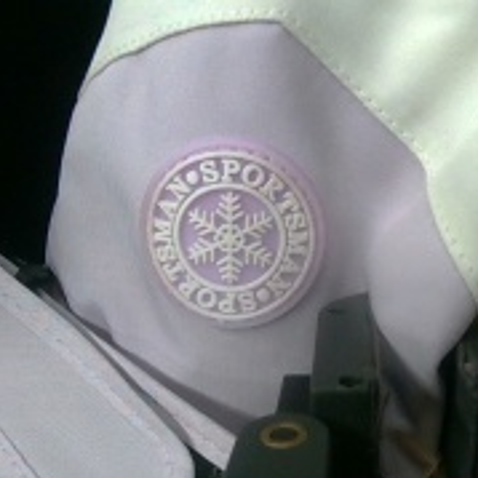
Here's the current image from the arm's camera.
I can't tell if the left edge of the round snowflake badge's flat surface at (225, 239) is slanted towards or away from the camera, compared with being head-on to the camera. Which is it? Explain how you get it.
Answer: Normal (right, down, forward): (-0.21, 0.14, -0.97)
Result: away
